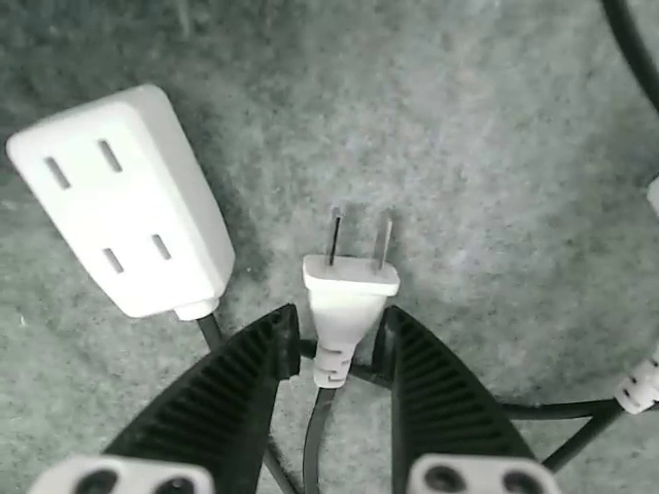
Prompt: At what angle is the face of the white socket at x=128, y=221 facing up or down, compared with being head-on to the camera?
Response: Down by 29 deg.

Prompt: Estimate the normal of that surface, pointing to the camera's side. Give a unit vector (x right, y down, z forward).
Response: (-0.01, 0.49, -0.87)

